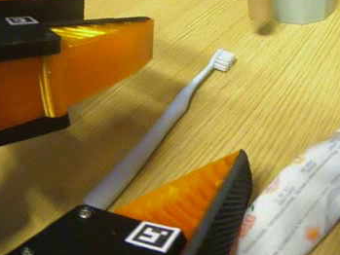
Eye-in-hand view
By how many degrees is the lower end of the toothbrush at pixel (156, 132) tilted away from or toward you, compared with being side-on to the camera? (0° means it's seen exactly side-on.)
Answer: Toward by 23°
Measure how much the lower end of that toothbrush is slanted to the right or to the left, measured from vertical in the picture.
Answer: Left by 39°
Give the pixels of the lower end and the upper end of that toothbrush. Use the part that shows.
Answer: (95, 214) and (227, 49)
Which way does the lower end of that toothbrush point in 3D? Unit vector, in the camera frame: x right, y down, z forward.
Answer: (-0.55, 0.75, -0.38)
